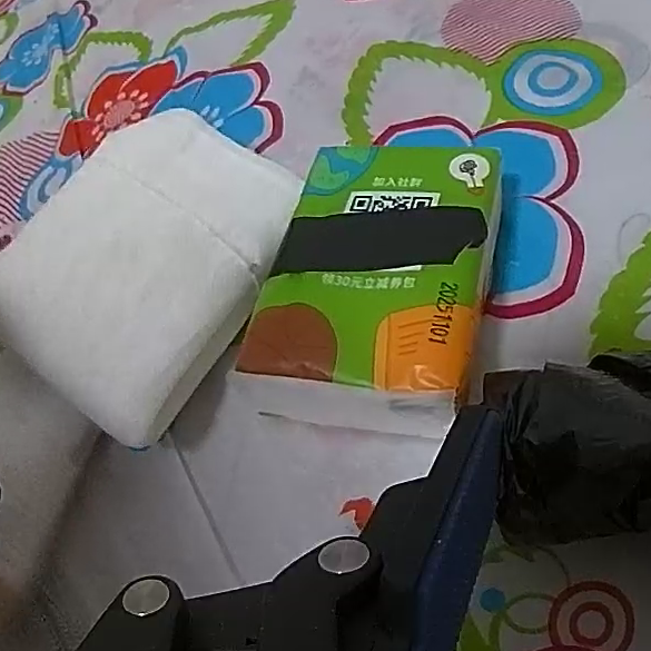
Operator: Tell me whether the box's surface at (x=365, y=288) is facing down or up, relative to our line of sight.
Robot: Up.
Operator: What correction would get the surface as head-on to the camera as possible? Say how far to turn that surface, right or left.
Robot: Turn it right by 19°.
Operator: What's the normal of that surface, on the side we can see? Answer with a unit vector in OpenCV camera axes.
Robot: [-0.32, -0.52, -0.79]
